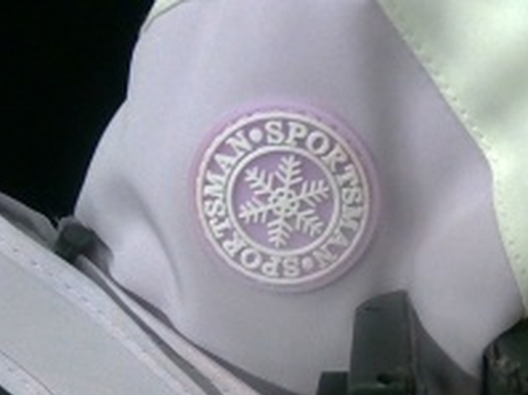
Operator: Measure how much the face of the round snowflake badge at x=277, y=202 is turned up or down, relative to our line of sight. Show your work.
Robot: Normal (right, down, forward): [-0.30, 0.16, -0.94]
Result: down by 10 degrees
